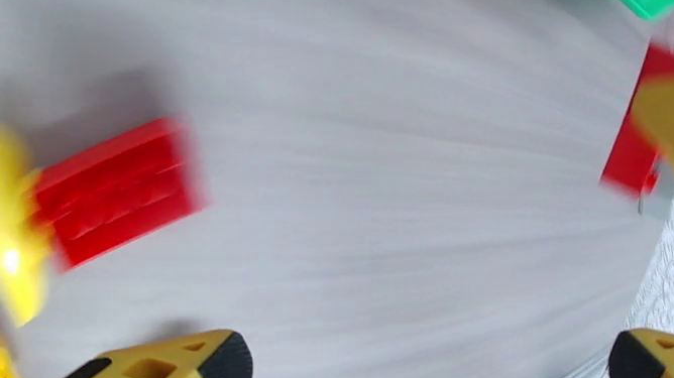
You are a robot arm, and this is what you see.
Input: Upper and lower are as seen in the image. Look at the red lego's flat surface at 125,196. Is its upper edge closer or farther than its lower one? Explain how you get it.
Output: Normal (right, down, forward): (0.50, 0.32, -0.81)
Result: closer
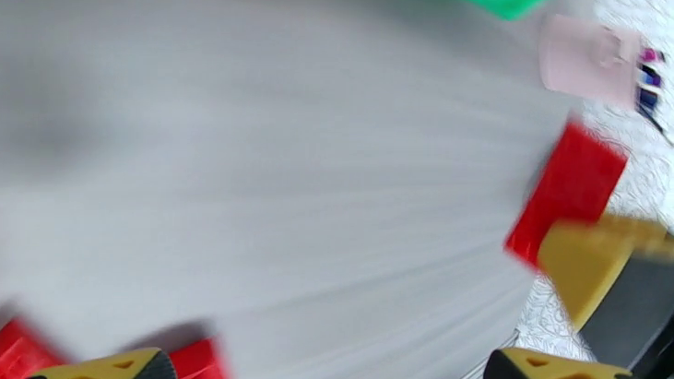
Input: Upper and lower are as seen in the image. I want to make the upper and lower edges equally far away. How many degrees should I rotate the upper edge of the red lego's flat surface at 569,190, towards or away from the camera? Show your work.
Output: Normal (right, down, forward): (-0.43, 0.09, -0.90)
Result: turn it away from the camera by 5°
